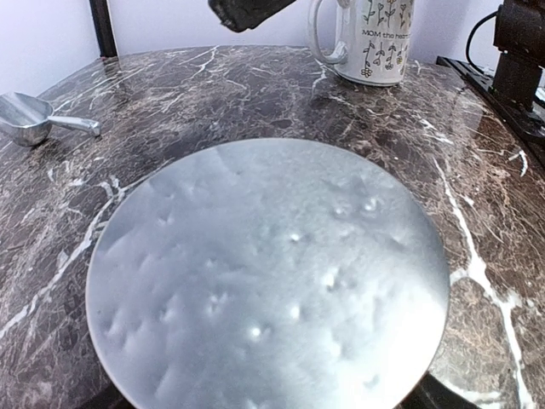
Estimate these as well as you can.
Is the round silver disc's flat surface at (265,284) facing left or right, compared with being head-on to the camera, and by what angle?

3° left

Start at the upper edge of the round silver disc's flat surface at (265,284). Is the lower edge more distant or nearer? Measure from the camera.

nearer

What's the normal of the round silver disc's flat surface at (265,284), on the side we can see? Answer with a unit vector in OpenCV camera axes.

(-0.03, -0.68, -0.73)

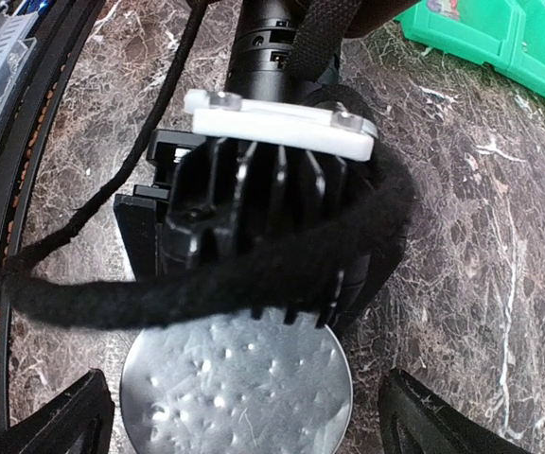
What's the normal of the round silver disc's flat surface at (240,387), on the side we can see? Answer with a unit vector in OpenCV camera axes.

(0.15, -0.39, -0.91)

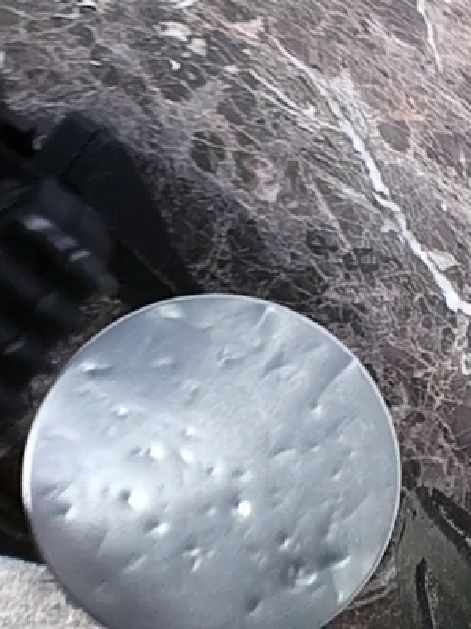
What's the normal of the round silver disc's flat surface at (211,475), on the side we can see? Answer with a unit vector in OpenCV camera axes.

(0.07, -0.33, -0.94)

